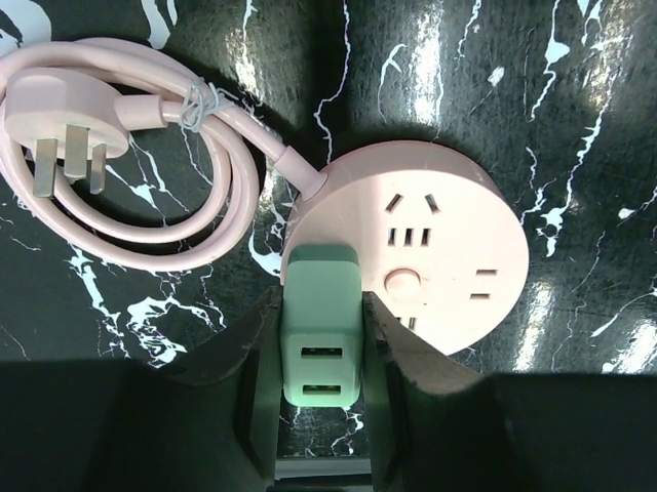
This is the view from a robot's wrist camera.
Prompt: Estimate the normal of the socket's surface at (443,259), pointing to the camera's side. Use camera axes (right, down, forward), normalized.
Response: (-0.03, 0.54, -0.84)

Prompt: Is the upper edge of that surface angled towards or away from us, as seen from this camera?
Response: towards

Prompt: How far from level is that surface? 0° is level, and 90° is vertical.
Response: 1 deg

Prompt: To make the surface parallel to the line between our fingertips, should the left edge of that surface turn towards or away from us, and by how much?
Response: turn it 1 deg towards us

